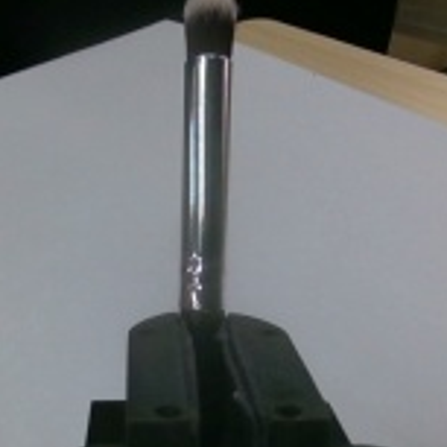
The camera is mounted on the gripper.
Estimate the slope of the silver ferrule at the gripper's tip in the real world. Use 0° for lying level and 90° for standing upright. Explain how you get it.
Ends: upper (x=208, y=56); lower (x=204, y=311)
Axis, lower to upper (right, down, forward): (0.01, -1.00, 0.10)
Up: (-0.06, -0.83, -0.56)
Result: 50 deg
